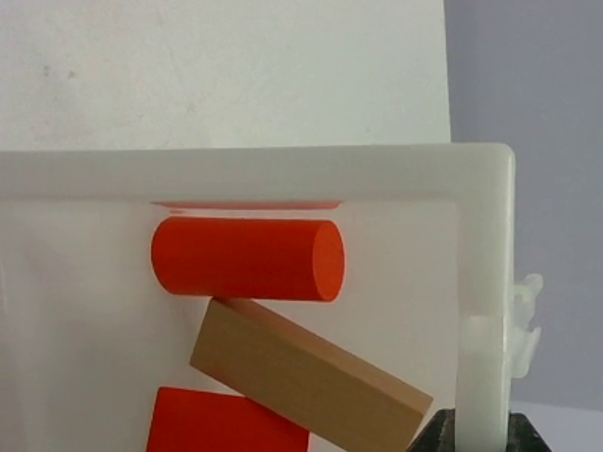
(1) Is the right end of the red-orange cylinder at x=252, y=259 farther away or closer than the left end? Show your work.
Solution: Ends: right x=344, y=263; left x=151, y=254
Axis, left to right (right, down, forward): x=0.92, y=0.01, z=-0.40
Result: Closer
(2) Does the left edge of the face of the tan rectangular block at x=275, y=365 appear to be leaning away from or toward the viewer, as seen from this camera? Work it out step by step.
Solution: Normal (right, down, forward): x=-0.38, y=-0.22, z=-0.90
Result: Away
